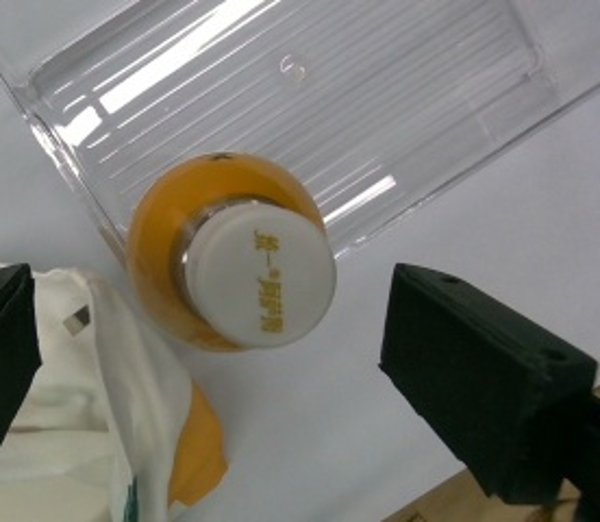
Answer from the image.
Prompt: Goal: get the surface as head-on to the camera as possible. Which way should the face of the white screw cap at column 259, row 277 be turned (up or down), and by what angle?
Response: turn it up by 7°

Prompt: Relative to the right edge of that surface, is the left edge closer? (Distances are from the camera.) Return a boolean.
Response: true

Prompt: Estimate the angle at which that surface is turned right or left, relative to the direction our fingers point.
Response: right by 1°

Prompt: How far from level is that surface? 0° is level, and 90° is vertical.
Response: 4°

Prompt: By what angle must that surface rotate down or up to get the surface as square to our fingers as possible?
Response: turn it down by 12°

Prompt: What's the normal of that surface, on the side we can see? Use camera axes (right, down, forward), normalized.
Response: x=0.29, y=0.09, z=-0.95

